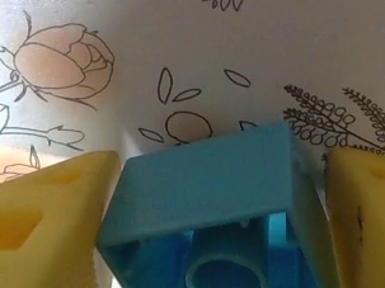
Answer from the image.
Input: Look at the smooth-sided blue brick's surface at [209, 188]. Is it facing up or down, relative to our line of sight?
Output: Up
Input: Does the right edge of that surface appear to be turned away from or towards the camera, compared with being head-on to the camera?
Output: Towards
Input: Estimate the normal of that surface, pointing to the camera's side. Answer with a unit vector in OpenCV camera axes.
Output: x=-0.32, y=-0.71, z=-0.63
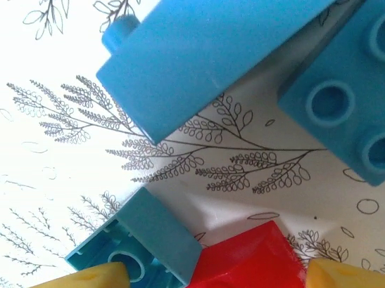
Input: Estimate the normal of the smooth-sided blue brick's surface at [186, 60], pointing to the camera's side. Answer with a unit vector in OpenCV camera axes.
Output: x=-0.27, y=0.32, z=-0.91
